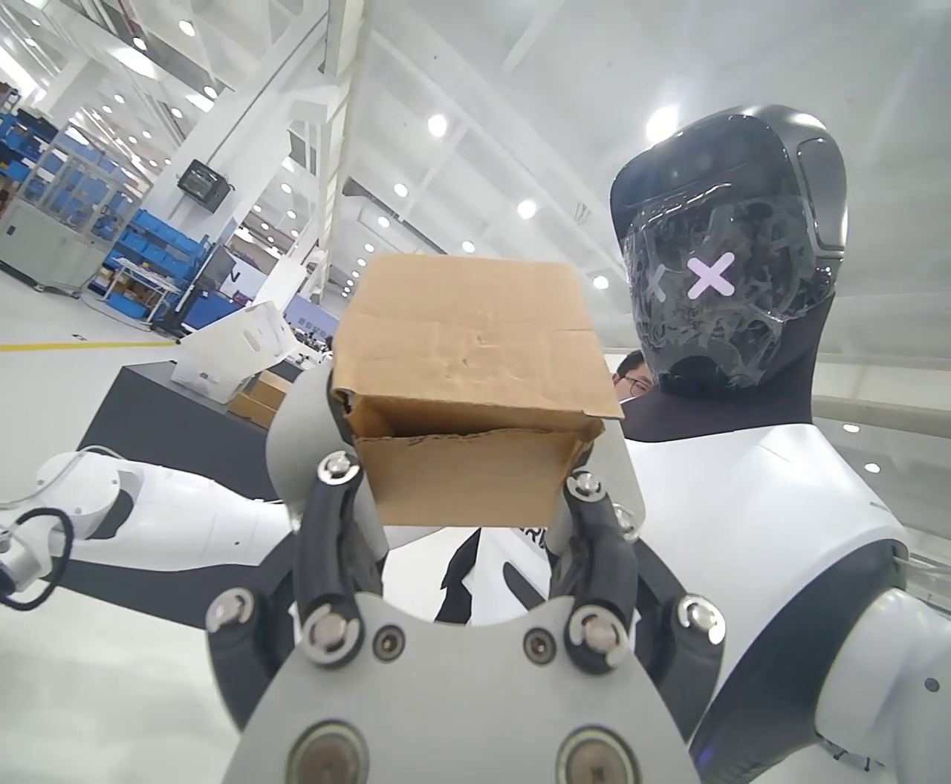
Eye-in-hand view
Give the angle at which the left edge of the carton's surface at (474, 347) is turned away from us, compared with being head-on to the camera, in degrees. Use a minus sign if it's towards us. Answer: -6
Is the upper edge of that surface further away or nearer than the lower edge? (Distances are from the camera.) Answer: Further away.
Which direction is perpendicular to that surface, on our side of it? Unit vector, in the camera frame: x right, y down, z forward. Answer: x=0.07, y=-0.64, z=-0.77
